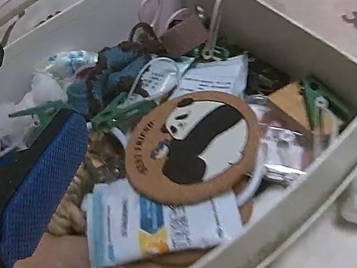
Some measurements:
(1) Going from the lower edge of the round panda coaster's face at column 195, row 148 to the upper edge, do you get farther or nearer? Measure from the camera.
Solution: Farther.
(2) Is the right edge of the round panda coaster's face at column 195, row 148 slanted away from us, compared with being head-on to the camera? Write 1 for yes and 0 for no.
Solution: 0
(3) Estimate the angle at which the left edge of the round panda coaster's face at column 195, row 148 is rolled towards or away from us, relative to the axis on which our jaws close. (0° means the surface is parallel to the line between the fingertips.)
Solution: 15° away from us.
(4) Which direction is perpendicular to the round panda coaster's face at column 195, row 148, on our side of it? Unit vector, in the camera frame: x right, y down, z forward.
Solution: x=-0.35, y=-0.64, z=-0.68
